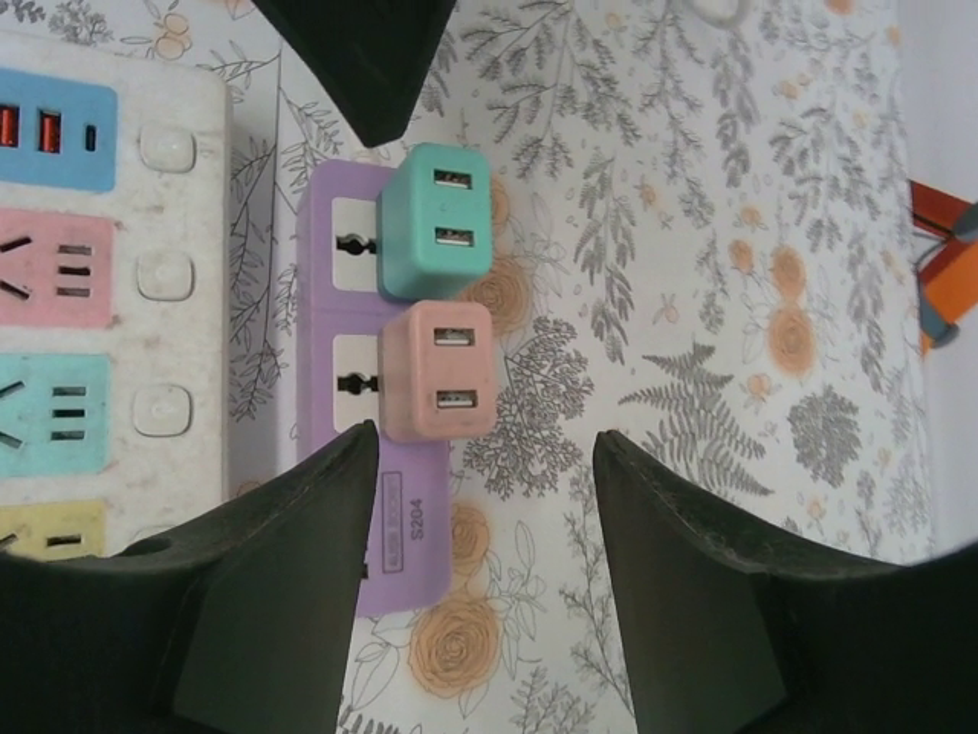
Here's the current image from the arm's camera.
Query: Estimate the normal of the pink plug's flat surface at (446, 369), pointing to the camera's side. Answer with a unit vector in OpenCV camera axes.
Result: [0.40, -0.11, -0.91]
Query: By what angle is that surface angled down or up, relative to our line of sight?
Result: 6° up
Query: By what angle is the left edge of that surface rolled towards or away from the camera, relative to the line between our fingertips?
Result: 24° towards the camera
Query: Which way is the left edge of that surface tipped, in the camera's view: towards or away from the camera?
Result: towards the camera
